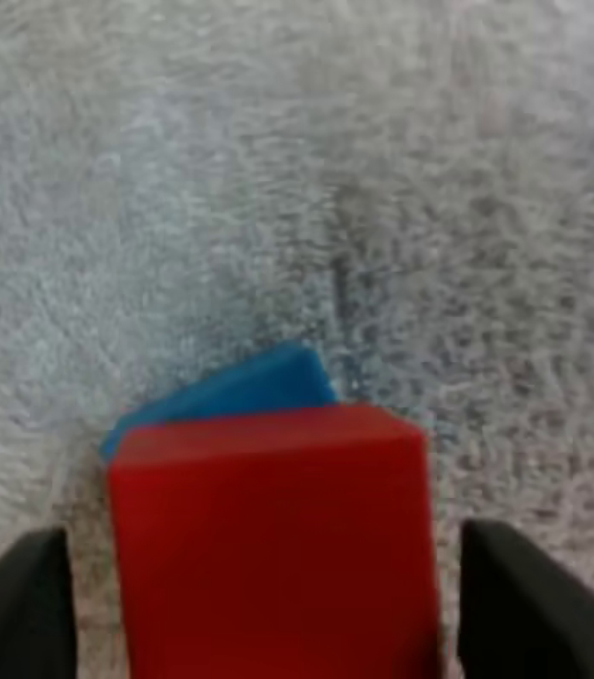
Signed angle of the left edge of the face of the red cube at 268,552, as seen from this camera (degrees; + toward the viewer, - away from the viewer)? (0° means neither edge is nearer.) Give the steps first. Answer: Normal (right, down, forward): [0.12, -0.04, -0.99]
Result: 5
